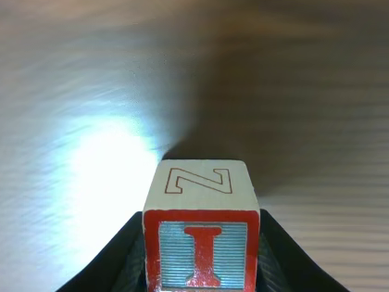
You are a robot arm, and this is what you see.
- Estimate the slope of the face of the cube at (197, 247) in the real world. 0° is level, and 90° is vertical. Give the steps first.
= Normal (right, down, forward): [-0.04, 0.32, -0.95]
Up: [-0.07, 0.36, -0.93]
Result: 3°
